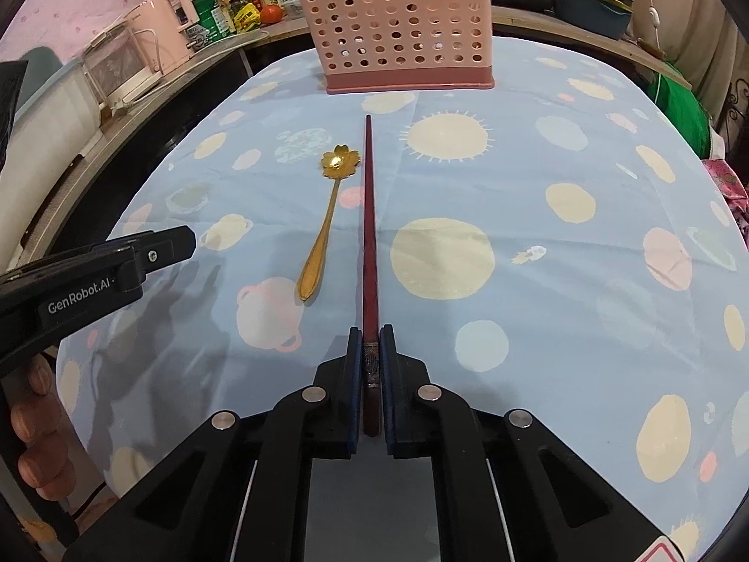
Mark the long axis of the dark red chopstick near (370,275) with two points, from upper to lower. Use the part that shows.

(367,115) and (373,436)

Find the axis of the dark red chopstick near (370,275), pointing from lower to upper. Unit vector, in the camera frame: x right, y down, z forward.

x=-0.02, y=-0.83, z=0.55

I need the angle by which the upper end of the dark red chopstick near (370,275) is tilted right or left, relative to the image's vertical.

1° left

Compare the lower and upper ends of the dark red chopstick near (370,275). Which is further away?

the upper end

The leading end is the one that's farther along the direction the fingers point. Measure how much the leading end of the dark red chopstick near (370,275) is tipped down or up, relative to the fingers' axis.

39° up

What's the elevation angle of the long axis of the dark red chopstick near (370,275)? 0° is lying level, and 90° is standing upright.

3°

